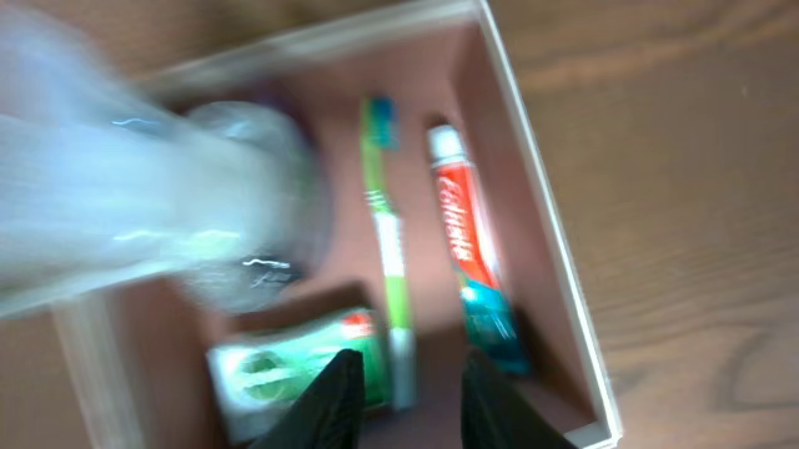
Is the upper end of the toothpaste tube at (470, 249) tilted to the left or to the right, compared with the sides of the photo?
To the left.
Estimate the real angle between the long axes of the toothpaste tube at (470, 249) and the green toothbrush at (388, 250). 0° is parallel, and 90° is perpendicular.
5°.
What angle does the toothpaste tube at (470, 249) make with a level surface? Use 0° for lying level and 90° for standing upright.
2°.
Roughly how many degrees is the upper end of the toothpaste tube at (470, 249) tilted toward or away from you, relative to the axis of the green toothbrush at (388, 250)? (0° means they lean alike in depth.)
0°.
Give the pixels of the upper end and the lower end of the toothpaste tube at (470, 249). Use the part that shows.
(439, 126) and (503, 378)
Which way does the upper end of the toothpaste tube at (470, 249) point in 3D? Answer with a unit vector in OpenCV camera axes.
(-0.23, -0.97, 0.08)
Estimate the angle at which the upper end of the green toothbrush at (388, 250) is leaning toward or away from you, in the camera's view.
0°.
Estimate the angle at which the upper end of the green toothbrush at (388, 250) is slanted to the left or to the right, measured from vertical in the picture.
To the left by 9°.
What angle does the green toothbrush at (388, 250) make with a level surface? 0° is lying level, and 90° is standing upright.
1°.
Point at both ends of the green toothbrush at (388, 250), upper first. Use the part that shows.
(365, 98) and (413, 407)
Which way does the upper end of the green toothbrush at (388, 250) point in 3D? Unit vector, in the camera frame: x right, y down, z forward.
(-0.15, -0.99, 0.06)
